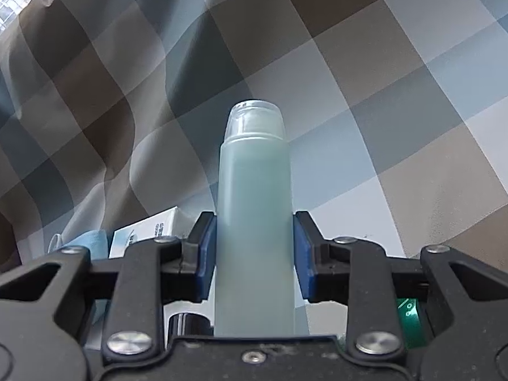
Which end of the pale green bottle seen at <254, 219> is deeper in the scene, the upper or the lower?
The upper end.
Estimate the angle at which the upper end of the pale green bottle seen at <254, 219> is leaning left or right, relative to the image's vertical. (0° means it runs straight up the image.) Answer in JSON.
{"direction": "right", "degrees": 1}
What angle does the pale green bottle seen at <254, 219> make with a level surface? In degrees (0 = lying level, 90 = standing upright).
12 degrees.
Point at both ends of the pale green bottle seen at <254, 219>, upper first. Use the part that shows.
<255, 100> and <253, 337>
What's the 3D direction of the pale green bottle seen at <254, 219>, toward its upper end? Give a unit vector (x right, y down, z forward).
x=0.01, y=-0.92, z=0.39
